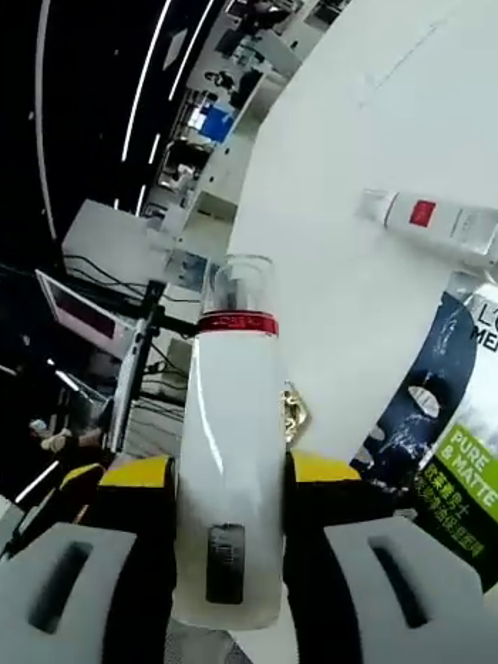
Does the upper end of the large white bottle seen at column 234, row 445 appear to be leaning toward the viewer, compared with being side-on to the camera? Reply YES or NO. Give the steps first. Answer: Ends: upper column 239, row 256; lower column 227, row 628
Axis, lower to upper (right, down, forward): [0.00, -0.86, 0.52]
Result: NO
